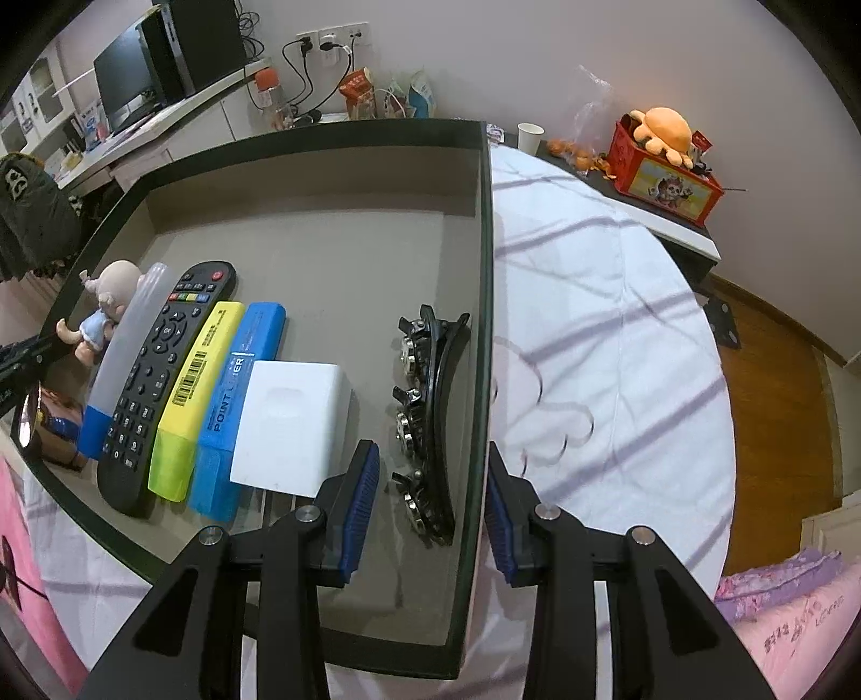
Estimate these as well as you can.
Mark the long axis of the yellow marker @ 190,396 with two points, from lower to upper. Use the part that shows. 163,497 and 232,298
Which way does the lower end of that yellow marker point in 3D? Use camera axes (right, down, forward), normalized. x=-0.12, y=0.86, z=-0.50
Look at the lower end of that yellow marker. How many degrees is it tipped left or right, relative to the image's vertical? left by 19 degrees
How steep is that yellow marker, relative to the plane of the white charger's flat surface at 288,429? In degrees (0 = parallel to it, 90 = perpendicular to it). 1 degree
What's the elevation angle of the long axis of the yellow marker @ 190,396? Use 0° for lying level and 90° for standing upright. 2 degrees
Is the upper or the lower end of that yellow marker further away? the upper end
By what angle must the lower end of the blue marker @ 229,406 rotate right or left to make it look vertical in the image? turn it right by 17 degrees
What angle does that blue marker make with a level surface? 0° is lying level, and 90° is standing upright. 2 degrees
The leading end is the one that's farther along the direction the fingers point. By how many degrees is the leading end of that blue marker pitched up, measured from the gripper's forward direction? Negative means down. 48
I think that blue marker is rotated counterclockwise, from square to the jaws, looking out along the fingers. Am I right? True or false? false
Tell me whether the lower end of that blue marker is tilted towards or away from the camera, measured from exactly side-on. towards the camera
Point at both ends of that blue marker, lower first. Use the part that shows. 203,516 and 268,300
